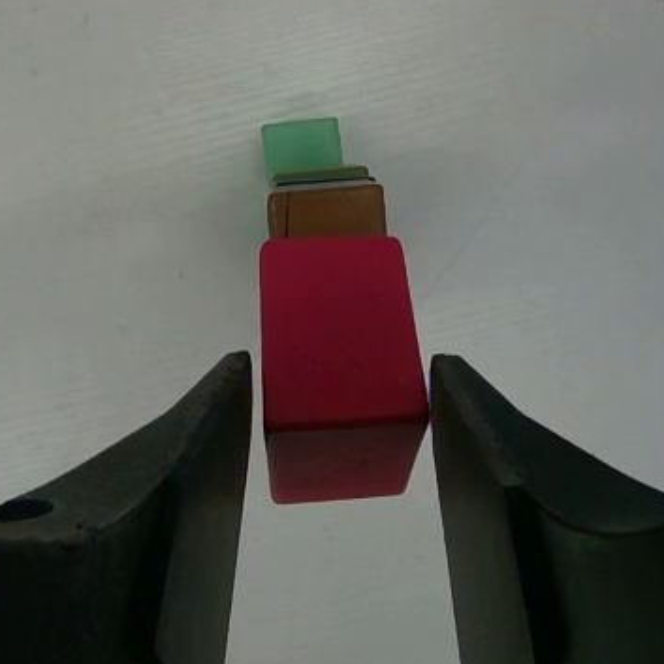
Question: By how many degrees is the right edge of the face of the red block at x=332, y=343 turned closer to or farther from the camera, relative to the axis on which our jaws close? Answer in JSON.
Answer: {"direction": "farther", "degrees": 2}

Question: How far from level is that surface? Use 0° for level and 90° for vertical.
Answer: 43 deg

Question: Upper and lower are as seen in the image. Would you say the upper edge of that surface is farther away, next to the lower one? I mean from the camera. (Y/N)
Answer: Y

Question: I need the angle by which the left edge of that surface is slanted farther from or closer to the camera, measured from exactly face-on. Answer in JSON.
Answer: {"direction": "none", "degrees": 0}

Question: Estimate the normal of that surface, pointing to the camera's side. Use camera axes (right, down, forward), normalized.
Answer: (0.01, -0.47, -0.88)

